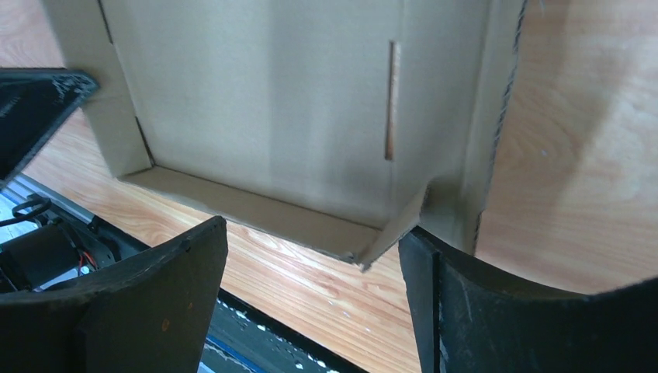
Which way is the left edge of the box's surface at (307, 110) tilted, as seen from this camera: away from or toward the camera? away
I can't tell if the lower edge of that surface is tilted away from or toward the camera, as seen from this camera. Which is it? away
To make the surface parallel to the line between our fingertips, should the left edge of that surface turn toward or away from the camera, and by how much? turn it toward the camera by 30°
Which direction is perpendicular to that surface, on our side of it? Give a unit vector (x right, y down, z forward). [-0.49, 0.40, -0.77]
